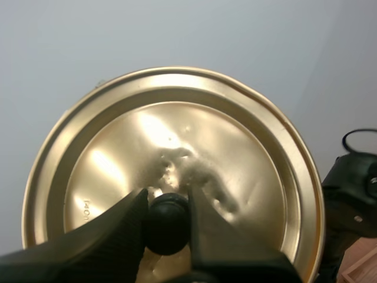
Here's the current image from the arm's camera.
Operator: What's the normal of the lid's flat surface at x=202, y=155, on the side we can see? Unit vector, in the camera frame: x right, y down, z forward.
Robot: [-0.03, -0.07, -1.00]
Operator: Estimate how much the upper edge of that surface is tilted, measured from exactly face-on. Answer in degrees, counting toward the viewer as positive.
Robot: -1
